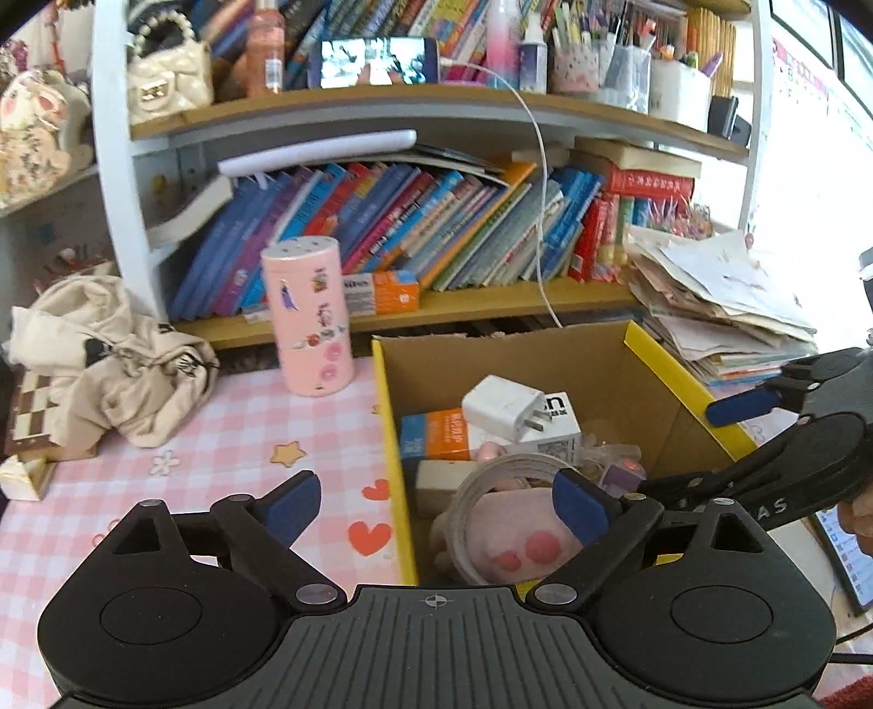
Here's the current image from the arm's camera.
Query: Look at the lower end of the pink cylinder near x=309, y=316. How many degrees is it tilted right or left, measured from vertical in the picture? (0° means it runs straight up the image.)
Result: right by 7°
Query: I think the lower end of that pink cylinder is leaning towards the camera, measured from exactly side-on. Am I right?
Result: no
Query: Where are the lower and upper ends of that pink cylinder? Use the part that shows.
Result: x=321, y=396 and x=300, y=237
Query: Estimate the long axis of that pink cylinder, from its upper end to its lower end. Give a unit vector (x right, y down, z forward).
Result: [-0.02, 0.87, 0.50]
